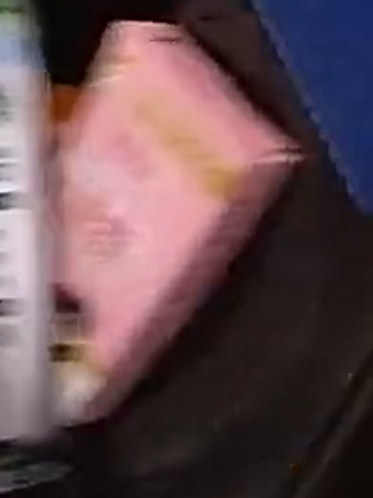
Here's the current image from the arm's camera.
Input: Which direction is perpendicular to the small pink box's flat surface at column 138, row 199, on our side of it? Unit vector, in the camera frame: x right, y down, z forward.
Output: (-0.55, 0.04, -0.84)
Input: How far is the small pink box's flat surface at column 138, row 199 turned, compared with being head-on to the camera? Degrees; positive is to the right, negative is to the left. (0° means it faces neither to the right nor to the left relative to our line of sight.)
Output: -36
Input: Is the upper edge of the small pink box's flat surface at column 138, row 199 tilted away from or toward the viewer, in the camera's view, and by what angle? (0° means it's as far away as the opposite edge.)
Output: 0°
